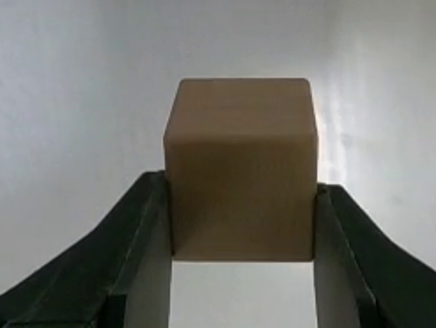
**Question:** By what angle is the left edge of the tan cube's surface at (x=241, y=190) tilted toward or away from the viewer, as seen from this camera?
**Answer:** Away from the viewer by 3 degrees.

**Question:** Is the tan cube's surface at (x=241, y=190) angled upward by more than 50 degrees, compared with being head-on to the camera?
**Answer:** No.

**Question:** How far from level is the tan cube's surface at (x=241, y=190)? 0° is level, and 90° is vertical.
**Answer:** 6 degrees.

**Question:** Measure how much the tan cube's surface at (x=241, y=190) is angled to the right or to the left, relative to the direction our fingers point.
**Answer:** To the left by 2 degrees.

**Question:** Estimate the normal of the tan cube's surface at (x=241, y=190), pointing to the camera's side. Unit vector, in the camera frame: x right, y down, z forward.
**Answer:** [-0.07, 0.46, -0.89]

